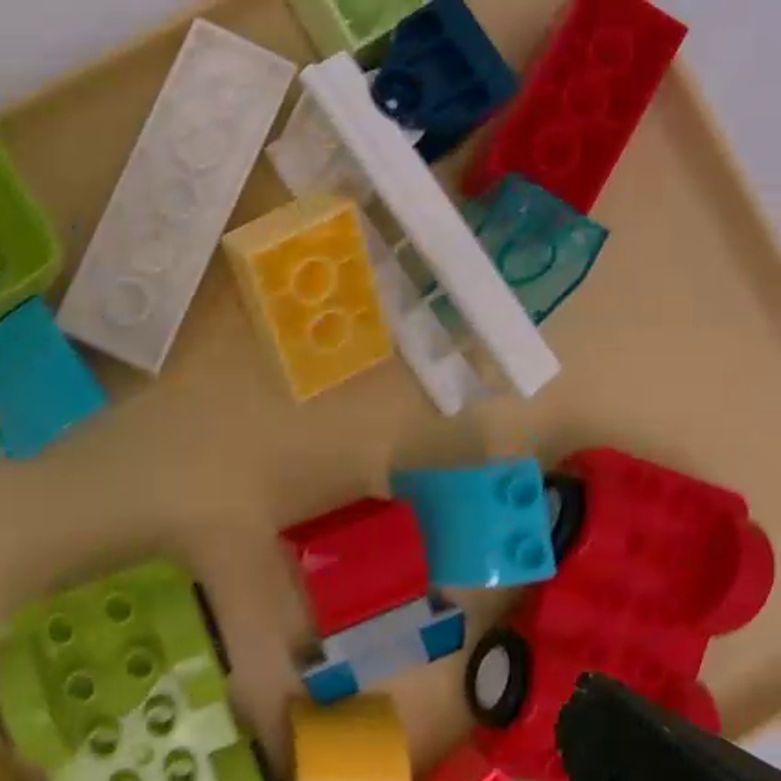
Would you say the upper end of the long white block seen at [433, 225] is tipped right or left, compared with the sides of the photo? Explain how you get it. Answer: Ends: upper [315, 59]; lower [545, 386]
Result: left
